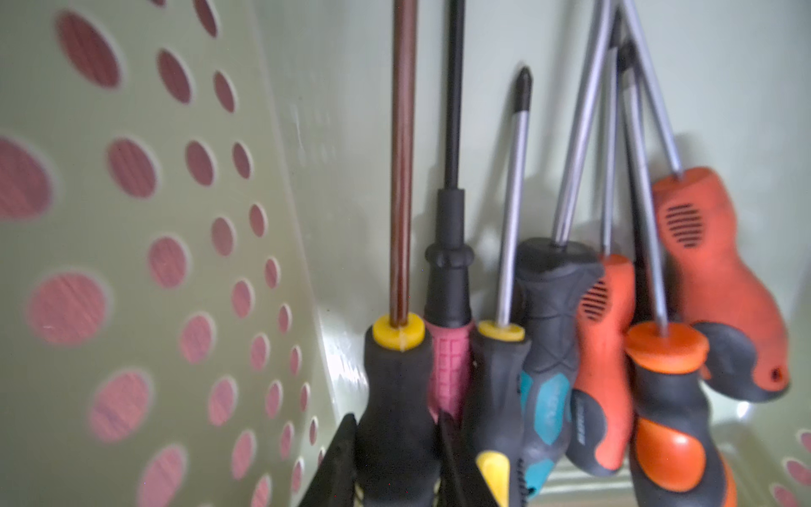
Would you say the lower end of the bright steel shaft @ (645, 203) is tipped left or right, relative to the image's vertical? Right
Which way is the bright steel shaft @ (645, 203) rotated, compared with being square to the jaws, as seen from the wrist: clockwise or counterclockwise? Counterclockwise
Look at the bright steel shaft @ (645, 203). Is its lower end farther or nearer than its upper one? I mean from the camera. Farther
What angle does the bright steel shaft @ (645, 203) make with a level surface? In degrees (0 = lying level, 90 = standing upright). 12 degrees
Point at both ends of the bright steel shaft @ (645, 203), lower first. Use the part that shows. (664, 336) and (625, 68)
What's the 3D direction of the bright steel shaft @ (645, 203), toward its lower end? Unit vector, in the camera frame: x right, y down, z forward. (0.26, 0.96, 0.12)
